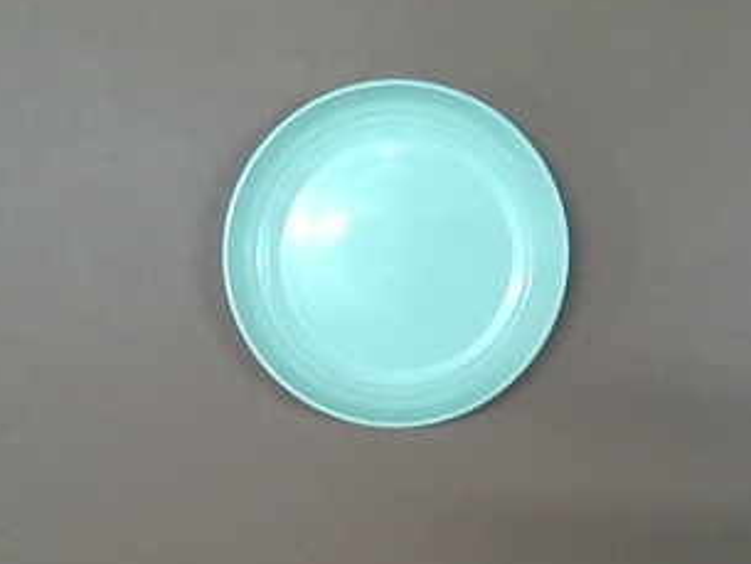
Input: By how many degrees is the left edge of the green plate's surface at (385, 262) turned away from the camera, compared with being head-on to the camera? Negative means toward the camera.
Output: 1
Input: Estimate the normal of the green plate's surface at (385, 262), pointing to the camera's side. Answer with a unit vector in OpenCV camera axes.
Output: x=-0.03, y=0.01, z=-1.00
